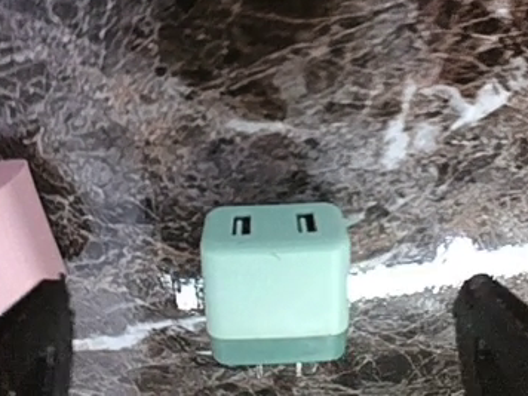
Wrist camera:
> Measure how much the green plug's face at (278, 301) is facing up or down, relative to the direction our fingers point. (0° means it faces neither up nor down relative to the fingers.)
Up by 16 deg
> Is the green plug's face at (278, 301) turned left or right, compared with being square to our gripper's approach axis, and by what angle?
0 deg
